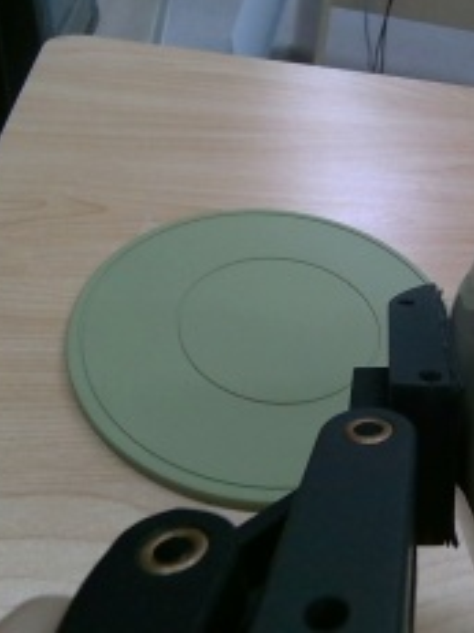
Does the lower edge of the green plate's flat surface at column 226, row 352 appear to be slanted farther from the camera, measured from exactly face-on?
Nope.

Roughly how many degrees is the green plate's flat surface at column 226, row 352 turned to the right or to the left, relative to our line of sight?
To the right by 2 deg.

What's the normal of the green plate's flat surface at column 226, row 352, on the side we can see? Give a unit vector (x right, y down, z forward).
[0.05, -0.69, -0.72]

